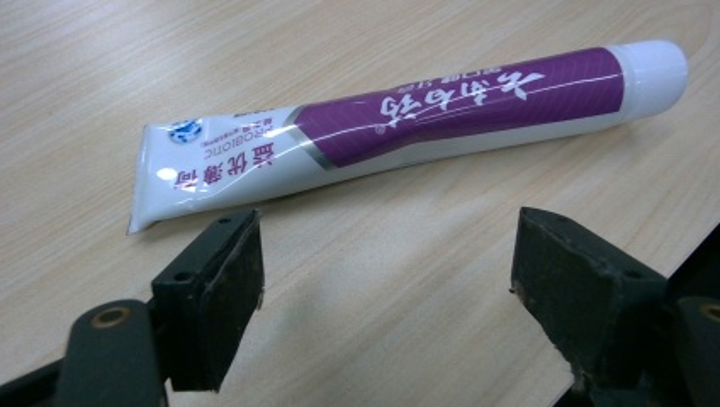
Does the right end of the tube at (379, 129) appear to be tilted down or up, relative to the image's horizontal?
Up.
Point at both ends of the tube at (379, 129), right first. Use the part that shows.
(686, 64) and (113, 187)
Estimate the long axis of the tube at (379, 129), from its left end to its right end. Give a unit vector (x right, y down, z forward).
(0.98, -0.20, -0.08)
